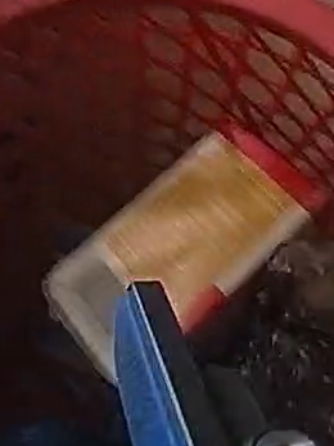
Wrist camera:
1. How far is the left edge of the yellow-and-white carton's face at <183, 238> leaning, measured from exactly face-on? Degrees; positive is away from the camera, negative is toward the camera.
21
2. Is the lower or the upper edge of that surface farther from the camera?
Upper
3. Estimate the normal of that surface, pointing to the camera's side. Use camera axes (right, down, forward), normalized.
(-0.36, -0.38, -0.85)
